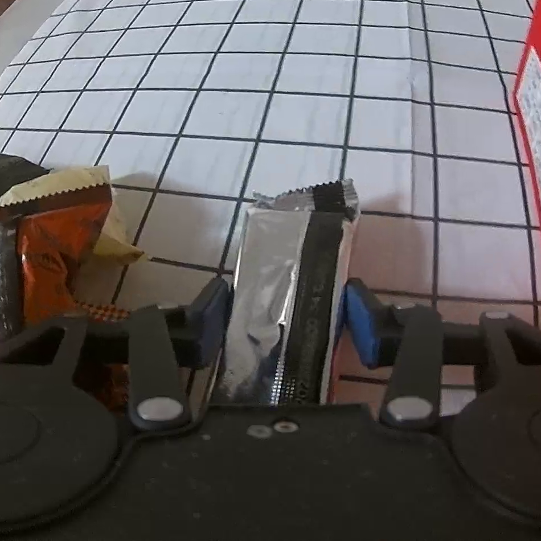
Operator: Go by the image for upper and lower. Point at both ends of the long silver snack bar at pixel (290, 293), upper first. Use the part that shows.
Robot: (312, 172) and (267, 413)
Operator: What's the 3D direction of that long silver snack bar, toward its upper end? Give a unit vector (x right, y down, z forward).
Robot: [0.19, -0.94, 0.29]
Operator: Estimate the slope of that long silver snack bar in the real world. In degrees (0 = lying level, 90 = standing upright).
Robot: 4°
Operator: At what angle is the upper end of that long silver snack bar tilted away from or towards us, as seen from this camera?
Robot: away from us by 16°
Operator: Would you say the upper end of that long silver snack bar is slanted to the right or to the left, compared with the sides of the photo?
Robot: to the right
